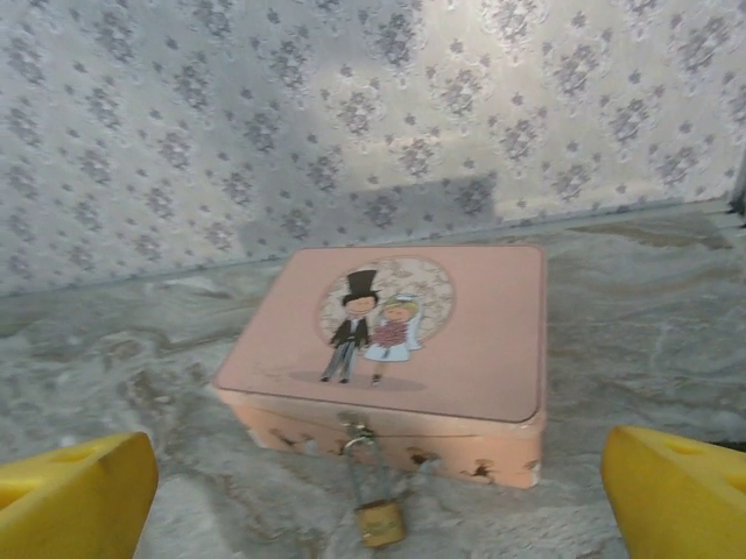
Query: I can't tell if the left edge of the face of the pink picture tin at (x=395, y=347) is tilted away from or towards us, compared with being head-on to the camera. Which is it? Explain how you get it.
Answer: Normal (right, down, forward): x=-0.23, y=-0.75, z=-0.62
Result: away from us
